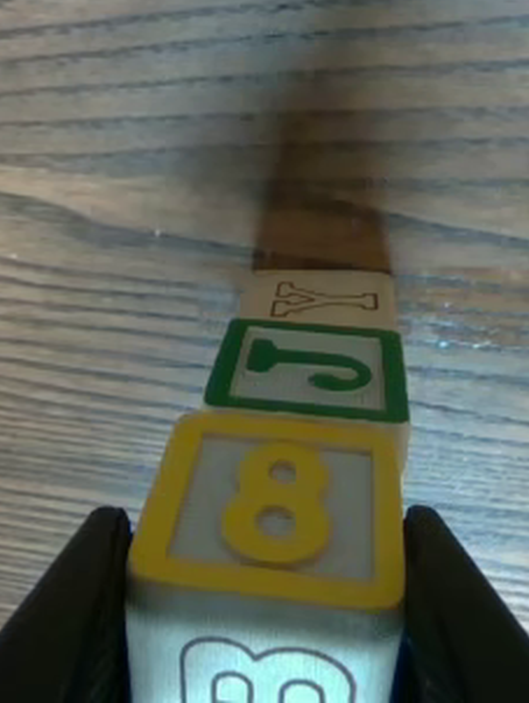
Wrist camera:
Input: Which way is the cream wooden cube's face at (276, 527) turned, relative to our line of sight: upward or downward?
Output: Up.
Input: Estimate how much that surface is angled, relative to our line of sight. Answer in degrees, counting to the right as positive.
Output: 4
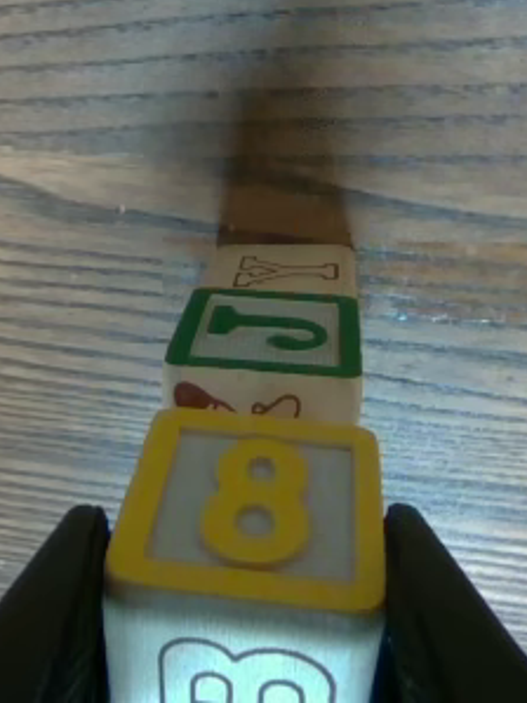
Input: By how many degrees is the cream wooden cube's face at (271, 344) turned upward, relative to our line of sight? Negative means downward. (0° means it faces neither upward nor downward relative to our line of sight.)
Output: 58
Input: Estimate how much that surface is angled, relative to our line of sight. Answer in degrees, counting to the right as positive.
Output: 7
